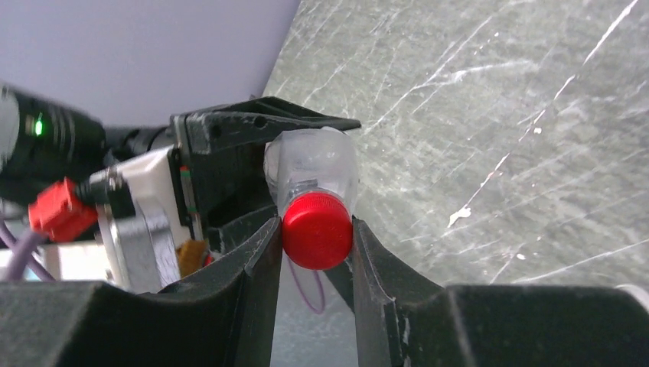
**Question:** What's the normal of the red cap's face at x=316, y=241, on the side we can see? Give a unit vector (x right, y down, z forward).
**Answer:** (0.02, 0.32, -0.95)

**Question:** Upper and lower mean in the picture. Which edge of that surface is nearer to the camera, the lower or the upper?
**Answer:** The upper edge

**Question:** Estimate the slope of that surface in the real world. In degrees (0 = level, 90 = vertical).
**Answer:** 50°

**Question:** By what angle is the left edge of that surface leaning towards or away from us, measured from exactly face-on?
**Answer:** 0°

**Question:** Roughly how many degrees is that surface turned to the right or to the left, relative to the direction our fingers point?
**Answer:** 3° to the right

